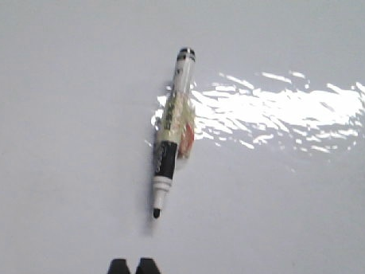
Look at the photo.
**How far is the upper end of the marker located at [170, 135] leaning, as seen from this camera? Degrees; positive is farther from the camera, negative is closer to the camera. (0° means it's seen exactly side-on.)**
23

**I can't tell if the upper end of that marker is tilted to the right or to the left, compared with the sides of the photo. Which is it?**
to the right

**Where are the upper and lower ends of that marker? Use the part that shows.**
[189, 48] and [153, 217]

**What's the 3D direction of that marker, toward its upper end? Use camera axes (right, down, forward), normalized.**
[0.18, -0.91, 0.37]

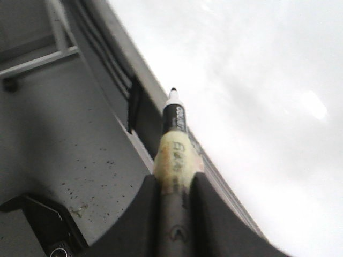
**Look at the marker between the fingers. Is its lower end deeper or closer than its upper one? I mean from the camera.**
closer

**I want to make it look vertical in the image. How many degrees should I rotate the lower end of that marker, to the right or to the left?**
0°

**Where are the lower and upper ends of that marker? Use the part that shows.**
[175, 256] and [175, 88]

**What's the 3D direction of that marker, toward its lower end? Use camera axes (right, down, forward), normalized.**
[-0.01, 0.56, -0.83]

